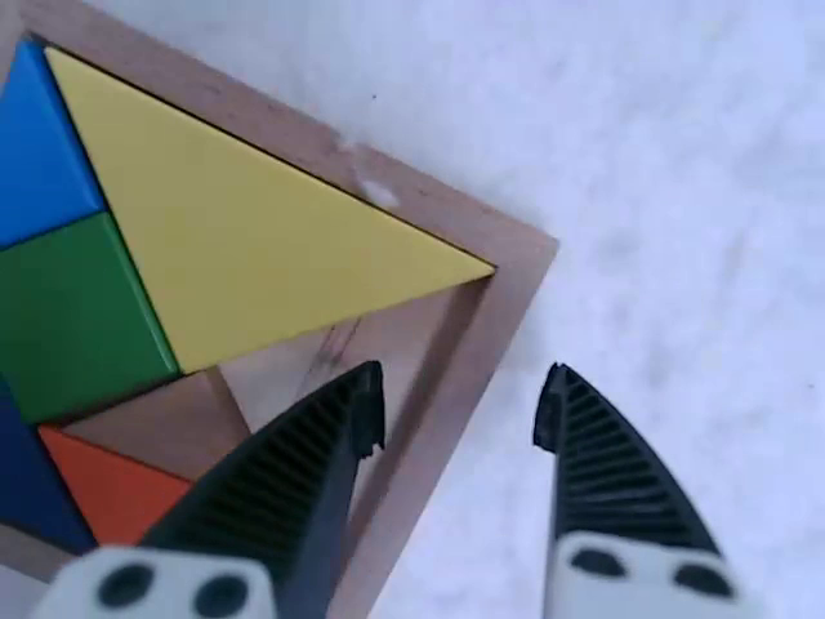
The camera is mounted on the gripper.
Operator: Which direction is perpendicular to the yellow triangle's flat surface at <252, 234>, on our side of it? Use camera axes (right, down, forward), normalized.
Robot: [-0.04, 0.16, -0.99]
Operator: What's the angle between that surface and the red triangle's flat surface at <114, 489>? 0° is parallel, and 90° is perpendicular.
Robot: 2°.
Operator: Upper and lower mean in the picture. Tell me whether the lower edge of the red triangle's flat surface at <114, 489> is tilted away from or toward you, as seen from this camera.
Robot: Away from me.
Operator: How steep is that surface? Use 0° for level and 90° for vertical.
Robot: 2°.
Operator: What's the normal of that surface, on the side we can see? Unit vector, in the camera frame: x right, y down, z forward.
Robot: [-0.01, 0.18, -0.98]
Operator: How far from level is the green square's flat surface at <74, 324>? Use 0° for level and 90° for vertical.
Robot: 1°.
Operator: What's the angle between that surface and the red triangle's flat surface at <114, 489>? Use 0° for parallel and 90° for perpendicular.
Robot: 3°.
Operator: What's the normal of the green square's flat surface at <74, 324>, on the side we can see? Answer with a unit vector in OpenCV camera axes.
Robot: [-0.05, 0.16, -0.99]
